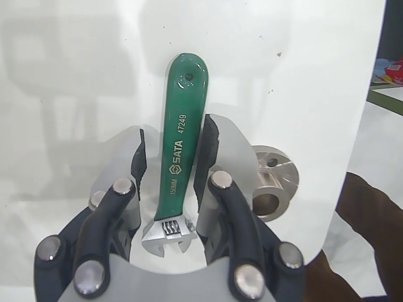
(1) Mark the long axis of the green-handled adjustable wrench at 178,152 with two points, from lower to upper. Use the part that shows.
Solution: 165,257 and 190,53
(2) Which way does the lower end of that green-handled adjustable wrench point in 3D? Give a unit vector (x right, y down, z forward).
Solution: (-0.15, 0.86, 0.49)
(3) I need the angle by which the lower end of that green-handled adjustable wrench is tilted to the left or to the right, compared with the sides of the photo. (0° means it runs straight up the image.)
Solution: Left by 7 degrees.
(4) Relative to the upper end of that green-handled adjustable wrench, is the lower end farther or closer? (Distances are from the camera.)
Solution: Farther.
